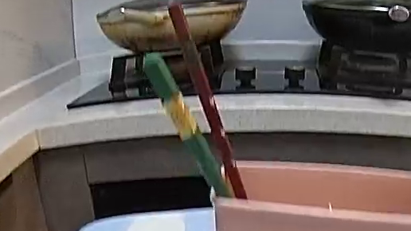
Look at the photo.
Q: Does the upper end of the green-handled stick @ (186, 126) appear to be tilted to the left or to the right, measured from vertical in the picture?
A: left
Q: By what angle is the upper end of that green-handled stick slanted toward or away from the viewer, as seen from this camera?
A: toward by 24 degrees
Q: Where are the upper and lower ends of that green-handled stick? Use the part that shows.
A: (146, 53) and (226, 199)
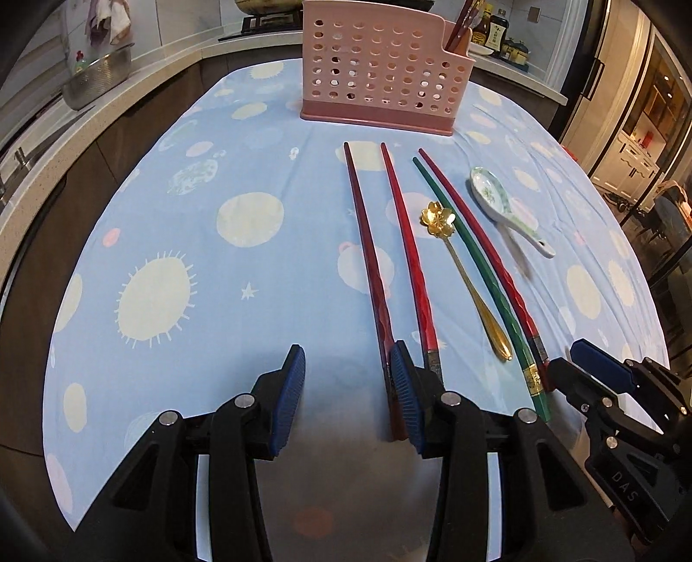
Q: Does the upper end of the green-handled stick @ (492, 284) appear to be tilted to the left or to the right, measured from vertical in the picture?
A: left
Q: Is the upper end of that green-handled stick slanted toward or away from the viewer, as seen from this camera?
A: away
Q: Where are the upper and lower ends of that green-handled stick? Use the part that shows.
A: (413, 157) and (545, 422)
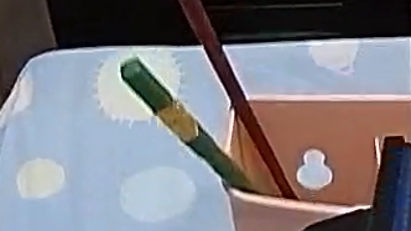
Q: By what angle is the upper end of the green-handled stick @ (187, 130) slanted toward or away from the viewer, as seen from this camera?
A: toward by 48 degrees
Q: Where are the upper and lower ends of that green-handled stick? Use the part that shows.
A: (122, 61) and (254, 196)
